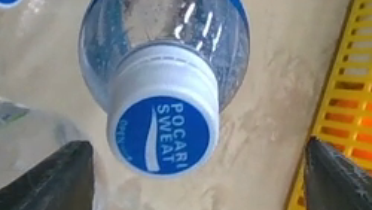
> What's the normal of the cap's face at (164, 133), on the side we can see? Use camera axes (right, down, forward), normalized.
[0.02, 0.42, -0.91]
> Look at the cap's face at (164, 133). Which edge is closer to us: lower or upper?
the upper edge
